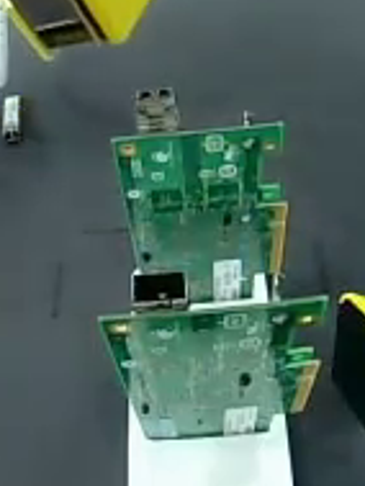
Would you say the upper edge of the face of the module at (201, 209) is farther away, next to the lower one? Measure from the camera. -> no
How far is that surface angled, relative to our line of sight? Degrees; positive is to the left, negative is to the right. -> -6
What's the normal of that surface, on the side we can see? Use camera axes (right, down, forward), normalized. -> [0.04, 0.77, -0.63]
